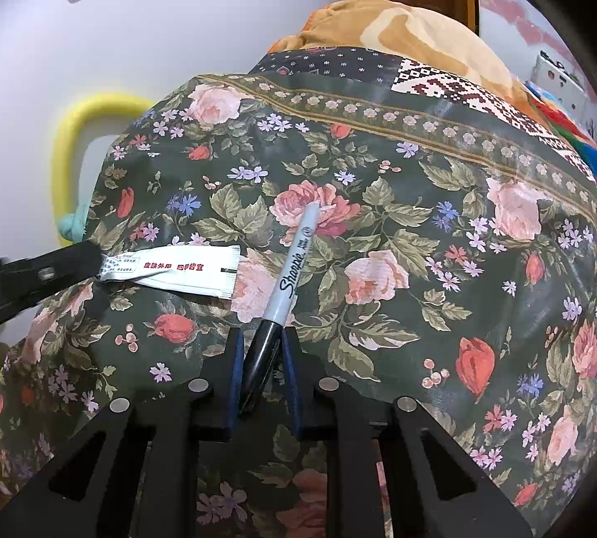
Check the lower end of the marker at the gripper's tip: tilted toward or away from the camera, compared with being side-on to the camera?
Toward the camera
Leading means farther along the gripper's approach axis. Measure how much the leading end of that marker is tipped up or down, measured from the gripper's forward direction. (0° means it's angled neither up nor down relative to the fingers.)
46° up
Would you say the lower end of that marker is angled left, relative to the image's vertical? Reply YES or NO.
YES
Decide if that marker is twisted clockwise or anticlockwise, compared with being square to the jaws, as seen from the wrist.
Clockwise
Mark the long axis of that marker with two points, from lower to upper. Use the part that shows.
<239, 412> and <314, 201>
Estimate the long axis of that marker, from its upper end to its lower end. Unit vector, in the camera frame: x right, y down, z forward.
(-0.27, 0.81, -0.52)
